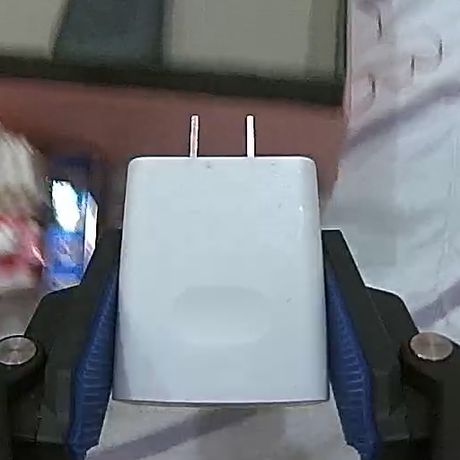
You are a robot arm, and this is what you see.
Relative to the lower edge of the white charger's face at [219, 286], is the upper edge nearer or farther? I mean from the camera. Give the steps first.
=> Normal (right, down, forward): (-0.01, -0.32, -0.95)
Result: farther
